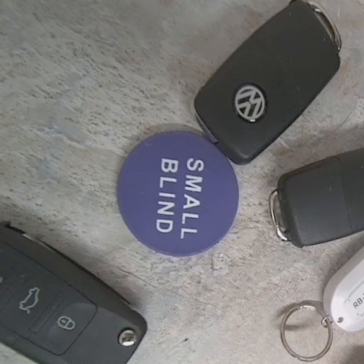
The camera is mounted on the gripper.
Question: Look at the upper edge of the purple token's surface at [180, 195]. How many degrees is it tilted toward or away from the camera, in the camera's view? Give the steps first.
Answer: Normal (right, down, forward): (0.11, 0.05, -0.99)
Result: 4° toward

